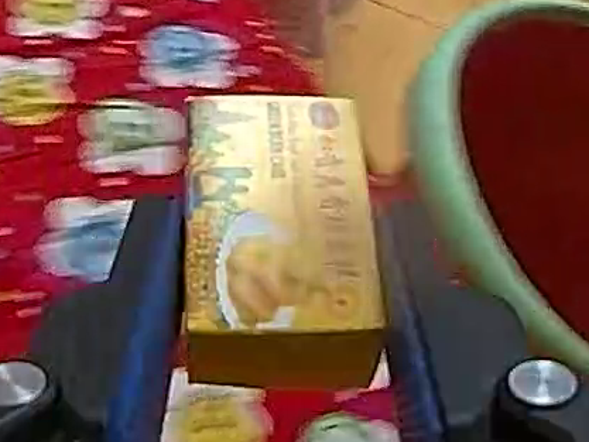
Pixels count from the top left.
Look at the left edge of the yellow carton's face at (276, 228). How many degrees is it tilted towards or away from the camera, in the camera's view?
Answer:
Towards by 3°.
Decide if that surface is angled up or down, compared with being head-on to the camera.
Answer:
Up.
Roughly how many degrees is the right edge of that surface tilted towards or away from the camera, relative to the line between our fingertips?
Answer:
Away by 3°.
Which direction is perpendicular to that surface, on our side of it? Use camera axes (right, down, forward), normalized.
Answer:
[0.06, -0.57, -0.82]
